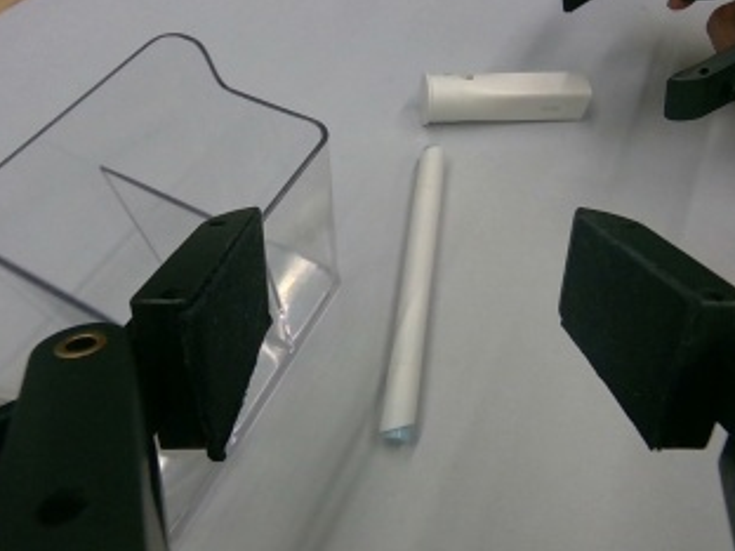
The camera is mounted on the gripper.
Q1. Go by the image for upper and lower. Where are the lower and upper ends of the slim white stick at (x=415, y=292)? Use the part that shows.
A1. (x=395, y=441) and (x=434, y=146)

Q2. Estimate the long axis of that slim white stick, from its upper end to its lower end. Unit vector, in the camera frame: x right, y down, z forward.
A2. [-0.16, 0.85, -0.51]

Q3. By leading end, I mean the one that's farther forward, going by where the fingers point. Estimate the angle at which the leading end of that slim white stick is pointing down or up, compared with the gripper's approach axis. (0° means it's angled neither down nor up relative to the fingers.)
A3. 41 deg up

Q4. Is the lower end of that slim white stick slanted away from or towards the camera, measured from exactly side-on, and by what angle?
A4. 32 deg towards

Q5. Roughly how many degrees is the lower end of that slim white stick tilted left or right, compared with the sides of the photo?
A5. 8 deg left

